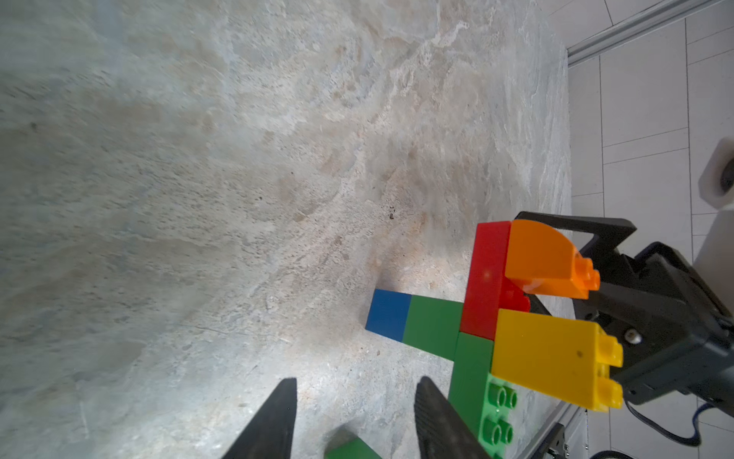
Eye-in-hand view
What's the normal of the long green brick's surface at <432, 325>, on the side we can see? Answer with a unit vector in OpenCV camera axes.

(-0.76, -0.25, -0.60)

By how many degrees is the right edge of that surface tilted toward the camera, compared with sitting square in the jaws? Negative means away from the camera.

52

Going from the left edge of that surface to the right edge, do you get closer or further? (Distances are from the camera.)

closer

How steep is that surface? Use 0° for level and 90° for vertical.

89 degrees

